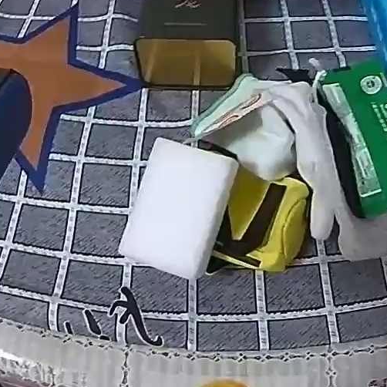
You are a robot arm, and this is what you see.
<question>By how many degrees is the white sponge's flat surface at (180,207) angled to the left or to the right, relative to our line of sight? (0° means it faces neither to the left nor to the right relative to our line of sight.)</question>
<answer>12 deg left</answer>
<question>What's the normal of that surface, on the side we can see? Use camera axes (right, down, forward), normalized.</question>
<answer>[-0.19, -0.07, -0.98]</answer>
